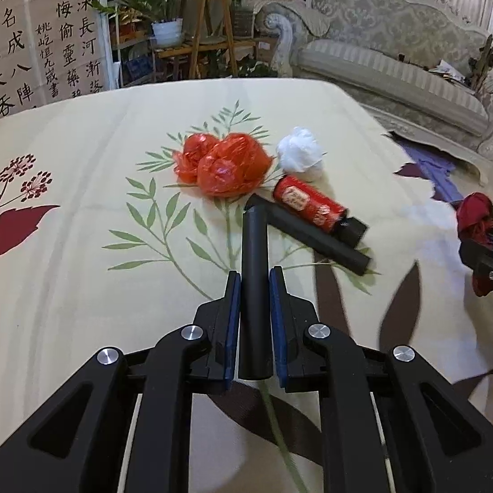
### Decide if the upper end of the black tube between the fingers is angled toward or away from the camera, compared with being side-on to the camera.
Away from the camera.

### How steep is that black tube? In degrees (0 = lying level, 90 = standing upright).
6 degrees.

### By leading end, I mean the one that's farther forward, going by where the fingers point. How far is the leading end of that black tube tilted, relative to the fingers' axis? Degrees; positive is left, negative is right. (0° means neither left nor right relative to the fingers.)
1

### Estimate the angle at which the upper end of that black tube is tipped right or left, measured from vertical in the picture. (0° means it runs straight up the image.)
1 degree left.

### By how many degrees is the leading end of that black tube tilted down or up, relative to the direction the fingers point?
36 degrees up.

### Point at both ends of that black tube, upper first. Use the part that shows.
(254,206) and (256,379)

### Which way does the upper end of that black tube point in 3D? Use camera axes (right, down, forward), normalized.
[0.01, -0.86, 0.52]

